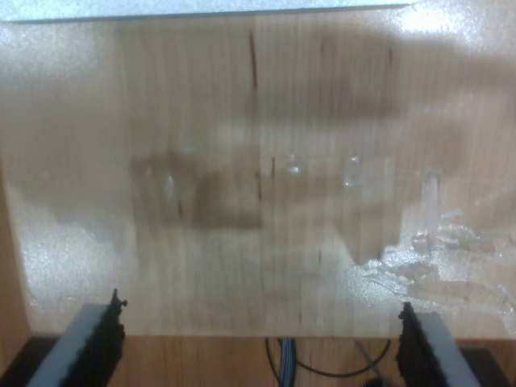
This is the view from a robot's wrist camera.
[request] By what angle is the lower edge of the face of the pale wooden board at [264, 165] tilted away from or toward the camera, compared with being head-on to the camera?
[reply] 14° away from the camera.
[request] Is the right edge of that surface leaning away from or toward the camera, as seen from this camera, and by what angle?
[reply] 3° toward the camera.
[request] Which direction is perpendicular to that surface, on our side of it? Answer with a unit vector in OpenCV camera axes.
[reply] (-0.06, 0.29, -0.96)
